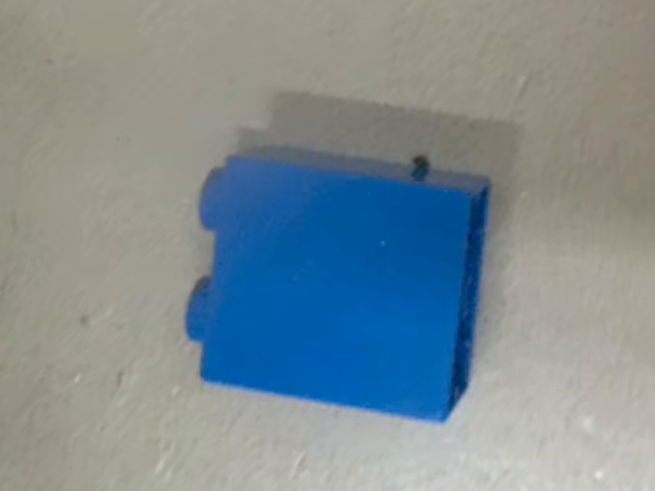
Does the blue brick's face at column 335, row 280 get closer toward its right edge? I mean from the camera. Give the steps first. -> Normal (right, down, forward): x=-0.31, y=0.17, z=-0.93
Result: yes
